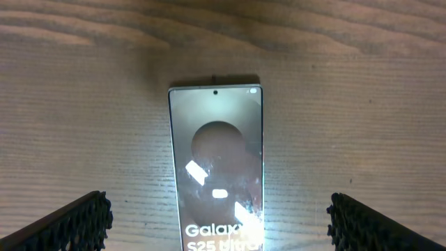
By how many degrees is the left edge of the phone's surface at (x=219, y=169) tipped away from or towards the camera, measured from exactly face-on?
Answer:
towards by 2 degrees
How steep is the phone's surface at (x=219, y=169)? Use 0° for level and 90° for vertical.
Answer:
1 degree
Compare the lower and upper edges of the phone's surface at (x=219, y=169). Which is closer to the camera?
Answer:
upper
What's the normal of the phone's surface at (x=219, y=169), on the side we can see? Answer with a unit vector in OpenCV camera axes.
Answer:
[0.05, 0.20, -0.98]
